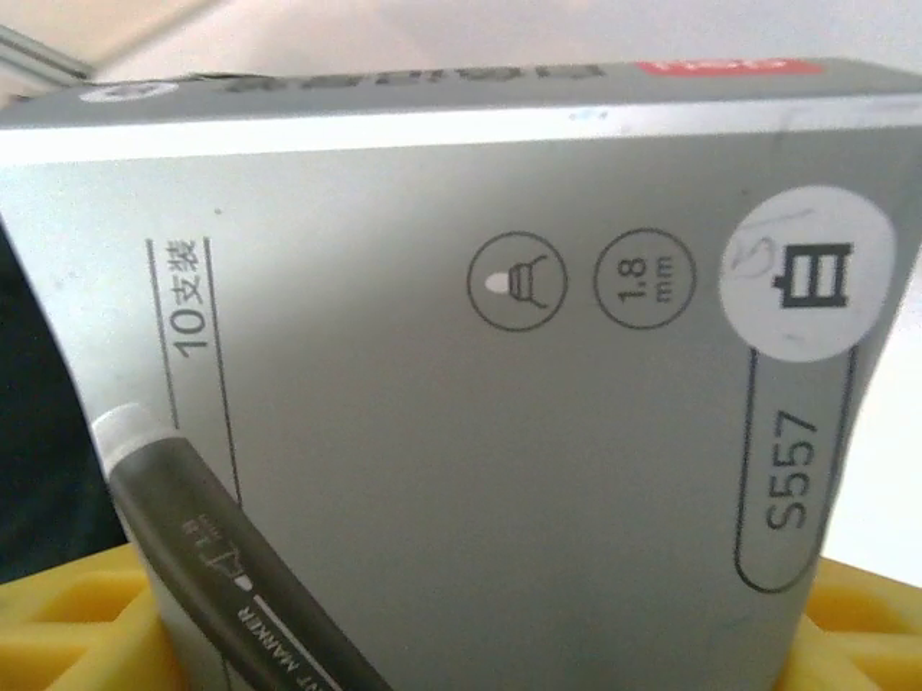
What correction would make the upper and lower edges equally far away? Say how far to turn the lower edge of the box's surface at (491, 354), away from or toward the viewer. Turn it 17° toward the viewer.
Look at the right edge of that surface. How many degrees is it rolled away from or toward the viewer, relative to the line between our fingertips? 1° toward the viewer.
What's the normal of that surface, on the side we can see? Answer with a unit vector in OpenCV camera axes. (-0.03, 0.28, -0.96)
